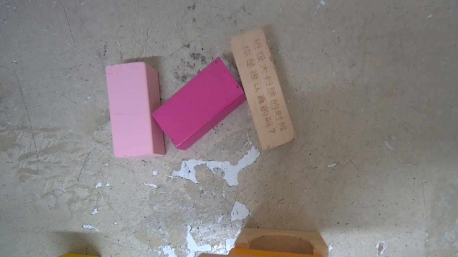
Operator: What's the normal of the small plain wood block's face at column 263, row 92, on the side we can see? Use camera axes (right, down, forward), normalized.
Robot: x=-0.26, y=-0.17, z=-0.95
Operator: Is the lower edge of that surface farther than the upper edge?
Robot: No.
